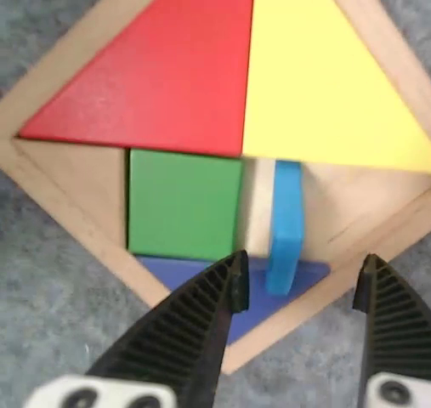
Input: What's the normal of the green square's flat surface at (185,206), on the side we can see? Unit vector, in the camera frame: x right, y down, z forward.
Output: [-0.12, 0.30, -0.95]
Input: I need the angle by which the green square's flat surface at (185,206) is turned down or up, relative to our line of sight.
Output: 18° down
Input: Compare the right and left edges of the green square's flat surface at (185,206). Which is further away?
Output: The left edge
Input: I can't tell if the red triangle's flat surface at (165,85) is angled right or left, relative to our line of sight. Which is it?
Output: Left
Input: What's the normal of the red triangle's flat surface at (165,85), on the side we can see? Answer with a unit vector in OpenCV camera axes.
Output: [-0.13, 0.28, -0.95]
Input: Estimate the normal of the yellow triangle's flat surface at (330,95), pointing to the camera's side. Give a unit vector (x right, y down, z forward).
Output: [-0.12, 0.30, -0.95]
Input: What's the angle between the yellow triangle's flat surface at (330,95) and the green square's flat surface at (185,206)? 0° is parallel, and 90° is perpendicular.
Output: 0°
